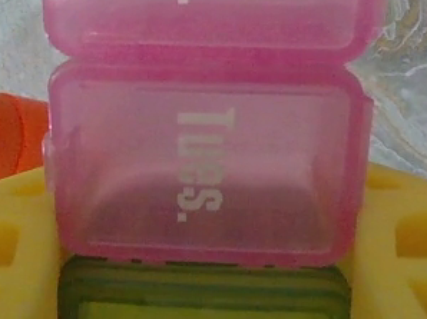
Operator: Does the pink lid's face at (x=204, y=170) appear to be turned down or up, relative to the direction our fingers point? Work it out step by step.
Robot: Normal (right, down, forward): (0.01, 0.50, -0.87)
Fingers: (-0.03, -0.69, 0.73)
Result: up
